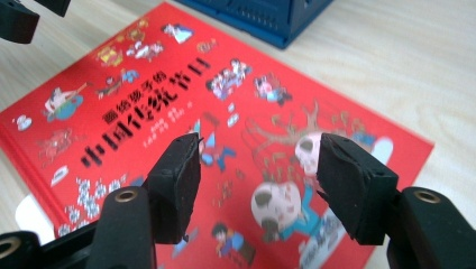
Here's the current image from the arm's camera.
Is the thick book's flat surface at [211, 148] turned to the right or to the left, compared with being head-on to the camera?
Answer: To the left.
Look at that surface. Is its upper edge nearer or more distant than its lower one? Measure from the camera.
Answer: More distant.
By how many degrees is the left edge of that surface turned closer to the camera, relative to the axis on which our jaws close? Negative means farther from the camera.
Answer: -6
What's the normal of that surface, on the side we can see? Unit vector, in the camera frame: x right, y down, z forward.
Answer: (-0.09, -0.48, -0.87)
